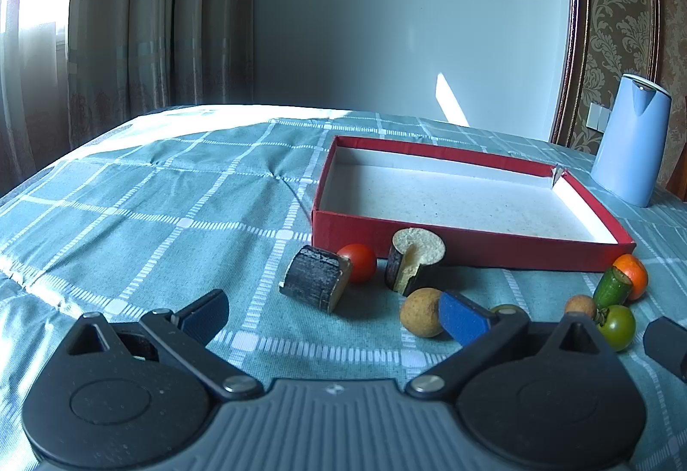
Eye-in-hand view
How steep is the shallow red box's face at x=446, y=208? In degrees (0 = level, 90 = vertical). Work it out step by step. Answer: Normal (right, down, forward): [0.08, -0.80, -0.59]
Up: [0.09, -0.82, -0.56]
Result: 2 degrees
